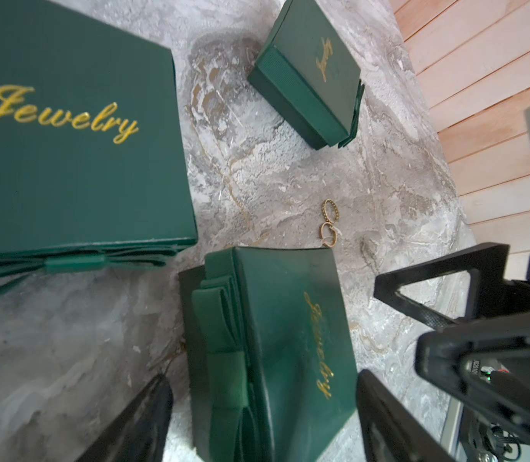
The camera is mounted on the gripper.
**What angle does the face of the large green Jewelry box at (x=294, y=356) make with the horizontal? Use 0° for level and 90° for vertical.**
11°

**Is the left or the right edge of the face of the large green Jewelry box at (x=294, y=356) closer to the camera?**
left

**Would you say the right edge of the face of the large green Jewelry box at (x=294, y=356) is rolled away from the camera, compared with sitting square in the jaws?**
yes

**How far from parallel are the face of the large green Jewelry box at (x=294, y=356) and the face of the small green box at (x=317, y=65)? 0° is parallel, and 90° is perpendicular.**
12°

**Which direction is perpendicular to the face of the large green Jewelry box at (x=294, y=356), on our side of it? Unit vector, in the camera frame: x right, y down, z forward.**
(0.75, -0.26, -0.61)

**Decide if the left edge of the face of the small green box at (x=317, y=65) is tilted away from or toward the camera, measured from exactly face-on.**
toward

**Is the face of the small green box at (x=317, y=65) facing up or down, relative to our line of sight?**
up

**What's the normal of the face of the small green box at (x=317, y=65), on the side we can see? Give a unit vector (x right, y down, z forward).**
(0.62, -0.21, -0.76)

